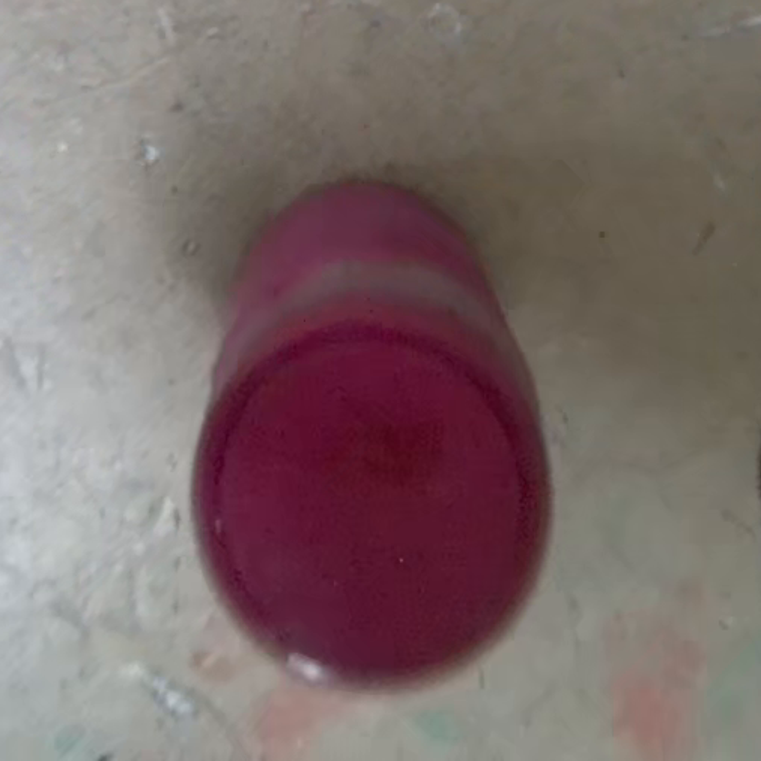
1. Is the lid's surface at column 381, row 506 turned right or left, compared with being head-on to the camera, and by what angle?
1° right
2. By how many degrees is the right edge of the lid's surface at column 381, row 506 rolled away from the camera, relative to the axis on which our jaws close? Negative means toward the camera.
1
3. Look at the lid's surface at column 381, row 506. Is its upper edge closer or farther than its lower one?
Closer
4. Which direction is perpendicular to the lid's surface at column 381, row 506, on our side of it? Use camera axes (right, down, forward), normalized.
[0.02, 0.44, -0.90]
